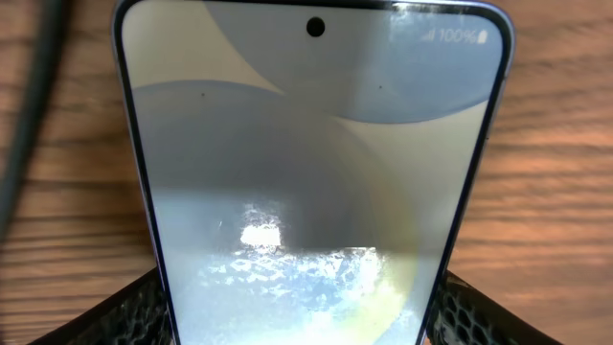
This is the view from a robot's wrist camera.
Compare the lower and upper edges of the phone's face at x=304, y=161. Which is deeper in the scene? lower
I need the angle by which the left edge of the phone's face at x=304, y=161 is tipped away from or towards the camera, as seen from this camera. towards by 1 degree
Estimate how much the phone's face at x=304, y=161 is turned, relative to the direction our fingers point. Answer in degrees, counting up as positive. 0
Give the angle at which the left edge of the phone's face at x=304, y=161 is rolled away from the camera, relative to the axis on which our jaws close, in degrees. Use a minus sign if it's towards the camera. -2
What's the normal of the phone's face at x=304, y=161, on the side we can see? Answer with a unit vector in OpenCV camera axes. (0.02, 0.44, -0.90)
